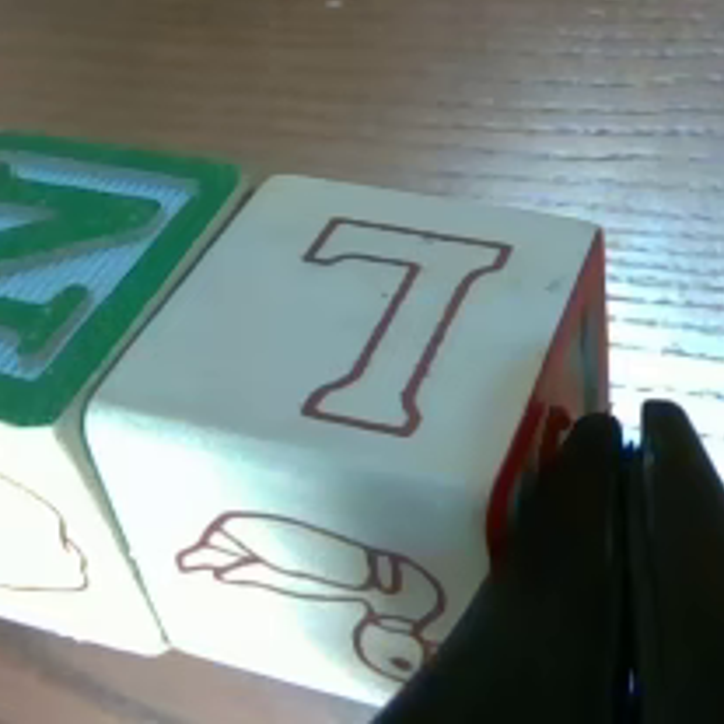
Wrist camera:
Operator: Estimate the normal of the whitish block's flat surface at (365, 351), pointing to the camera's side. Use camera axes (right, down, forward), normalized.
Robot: [-0.14, -0.64, -0.76]
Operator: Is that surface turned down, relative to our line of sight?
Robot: No.
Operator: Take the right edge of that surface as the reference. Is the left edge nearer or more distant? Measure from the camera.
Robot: More distant.
